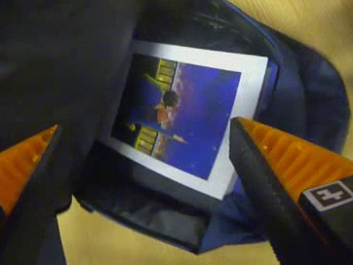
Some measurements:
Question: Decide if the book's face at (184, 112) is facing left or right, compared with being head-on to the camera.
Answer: Left.

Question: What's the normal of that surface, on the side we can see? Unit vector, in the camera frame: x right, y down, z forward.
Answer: (-0.58, 0.02, -0.82)

